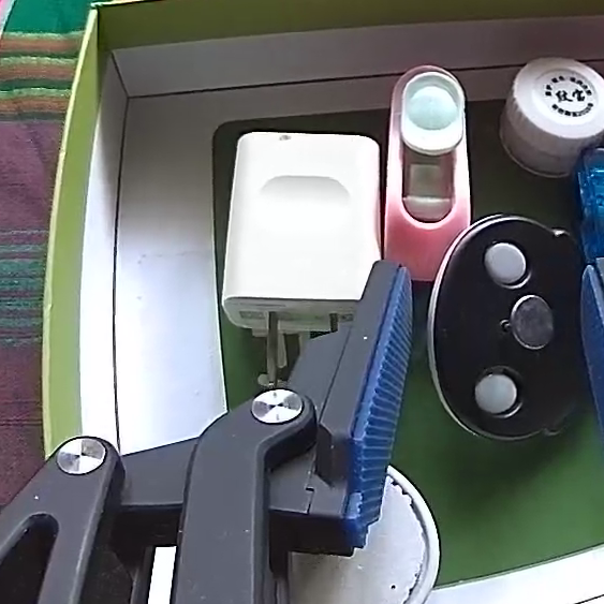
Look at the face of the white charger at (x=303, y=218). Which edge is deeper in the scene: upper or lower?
upper
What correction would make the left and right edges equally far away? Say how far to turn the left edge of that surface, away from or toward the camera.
turn it 3 degrees toward the camera
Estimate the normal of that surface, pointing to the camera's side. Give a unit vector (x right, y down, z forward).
x=-0.06, y=-0.34, z=-0.94
